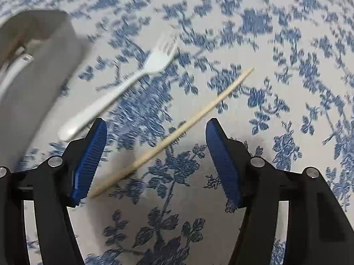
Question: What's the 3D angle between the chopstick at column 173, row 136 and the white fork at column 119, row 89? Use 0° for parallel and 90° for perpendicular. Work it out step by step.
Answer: Ends: left column 87, row 196; right column 252, row 67
Axis, right to left (right, down, forward): [-0.75, 0.60, -0.27]
Other ends: right column 181, row 42; left column 59, row 138
Other axis, left to right: [0.67, -0.68, 0.31]
Result: 7 degrees

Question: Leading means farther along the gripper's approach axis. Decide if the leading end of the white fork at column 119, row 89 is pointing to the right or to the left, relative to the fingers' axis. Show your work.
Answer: Ends: right column 181, row 42; left column 59, row 138
Axis, left to right (right, down, forward): [0.67, -0.68, 0.31]
Fingers: [-0.10, -0.53, 0.84]
Result: right

